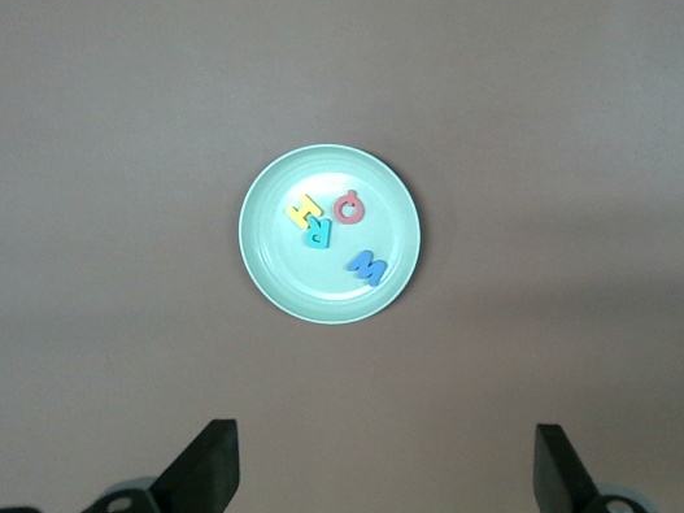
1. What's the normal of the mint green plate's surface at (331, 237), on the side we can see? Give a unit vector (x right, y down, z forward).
x=-0.15, y=0.15, z=-0.98
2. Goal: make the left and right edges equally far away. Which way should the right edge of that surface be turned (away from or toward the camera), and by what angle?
Turn it 10° away from the camera.
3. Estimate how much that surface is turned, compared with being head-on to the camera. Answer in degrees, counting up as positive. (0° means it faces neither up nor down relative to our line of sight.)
-7
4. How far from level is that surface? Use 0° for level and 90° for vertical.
1°.
